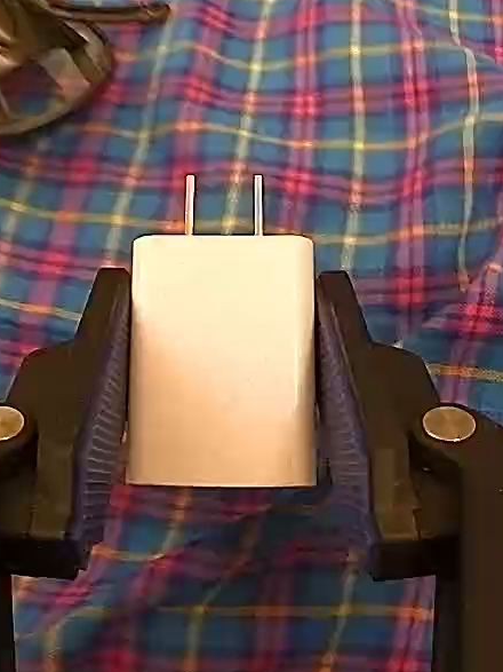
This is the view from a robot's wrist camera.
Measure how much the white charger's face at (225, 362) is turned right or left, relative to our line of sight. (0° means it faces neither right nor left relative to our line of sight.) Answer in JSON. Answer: {"direction": "left", "degrees": 4}
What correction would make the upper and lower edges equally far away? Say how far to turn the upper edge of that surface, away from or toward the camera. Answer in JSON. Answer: {"turn": "toward", "degrees": 4}
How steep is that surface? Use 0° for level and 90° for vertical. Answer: 12 degrees
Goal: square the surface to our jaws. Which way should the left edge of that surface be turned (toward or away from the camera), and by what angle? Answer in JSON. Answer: {"turn": "toward", "degrees": 4}
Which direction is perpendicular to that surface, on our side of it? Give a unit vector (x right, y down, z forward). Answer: x=-0.03, y=-0.11, z=-0.99
